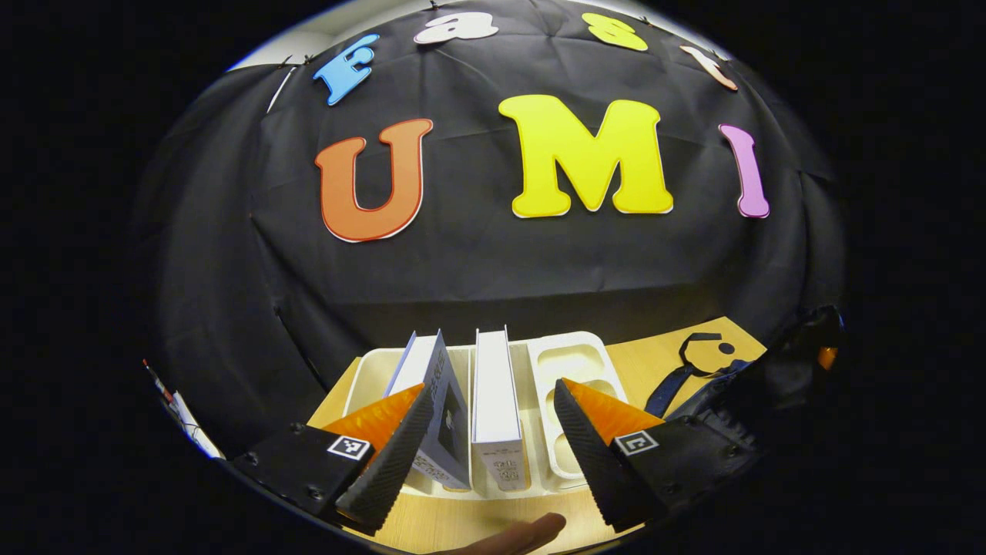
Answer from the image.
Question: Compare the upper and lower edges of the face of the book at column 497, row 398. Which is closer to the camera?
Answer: Lower

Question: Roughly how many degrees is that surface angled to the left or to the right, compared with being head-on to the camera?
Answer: Left by 7 deg

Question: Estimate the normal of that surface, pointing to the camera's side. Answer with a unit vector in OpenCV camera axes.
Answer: [-0.10, -0.95, -0.29]

